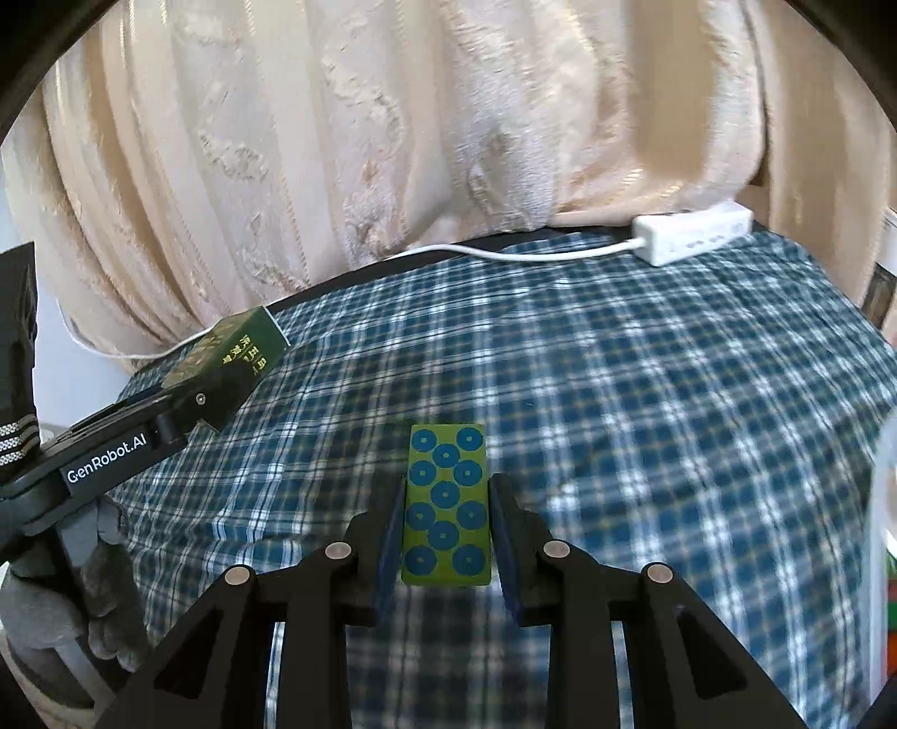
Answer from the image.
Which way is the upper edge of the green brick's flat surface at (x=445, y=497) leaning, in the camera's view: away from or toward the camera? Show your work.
Normal (right, down, forward): x=-0.06, y=-0.66, z=-0.75
Result: away from the camera
